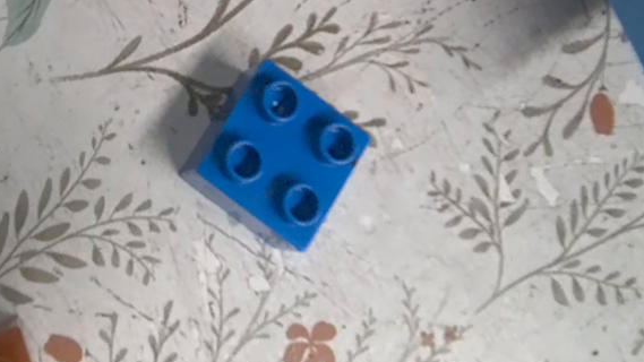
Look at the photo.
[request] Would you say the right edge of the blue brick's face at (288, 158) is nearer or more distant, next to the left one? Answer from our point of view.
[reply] More distant
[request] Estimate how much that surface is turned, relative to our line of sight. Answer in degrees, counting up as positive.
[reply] 5
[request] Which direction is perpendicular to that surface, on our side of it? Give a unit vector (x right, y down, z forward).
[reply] (0.39, -0.05, -0.92)
